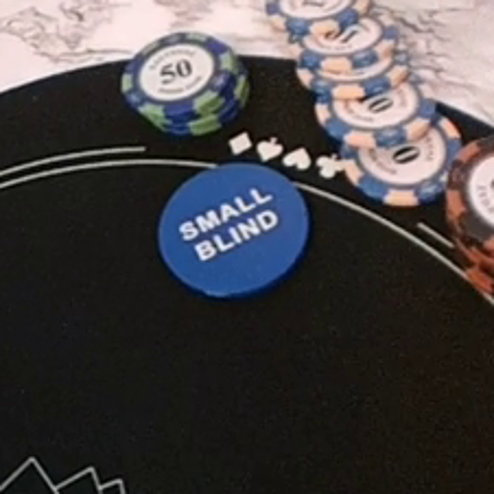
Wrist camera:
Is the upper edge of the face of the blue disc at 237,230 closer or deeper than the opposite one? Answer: deeper
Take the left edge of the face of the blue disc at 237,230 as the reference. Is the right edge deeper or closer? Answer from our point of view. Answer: closer
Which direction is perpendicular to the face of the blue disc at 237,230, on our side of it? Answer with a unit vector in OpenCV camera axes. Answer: (-0.22, -0.50, -0.84)
